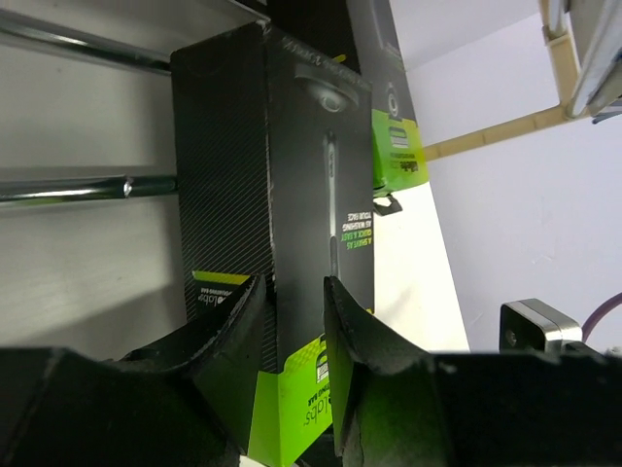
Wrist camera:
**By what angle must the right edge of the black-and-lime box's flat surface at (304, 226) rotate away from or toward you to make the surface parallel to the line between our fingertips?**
Turn it 58° toward me.

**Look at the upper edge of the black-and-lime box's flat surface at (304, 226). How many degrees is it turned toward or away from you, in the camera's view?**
2° toward me.

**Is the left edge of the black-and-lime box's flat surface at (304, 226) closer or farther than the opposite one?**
Closer.

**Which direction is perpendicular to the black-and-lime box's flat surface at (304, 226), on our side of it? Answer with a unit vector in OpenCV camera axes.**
x=0.84, y=0.03, z=-0.54

